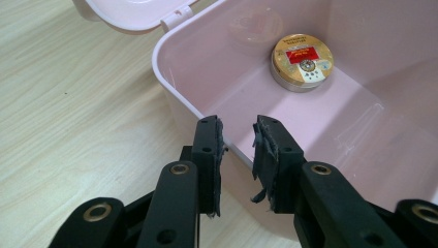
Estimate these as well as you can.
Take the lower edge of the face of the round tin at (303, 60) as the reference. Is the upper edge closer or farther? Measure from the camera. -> Farther.
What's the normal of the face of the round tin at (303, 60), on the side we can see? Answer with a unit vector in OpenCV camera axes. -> x=0.02, y=-0.37, z=-0.93
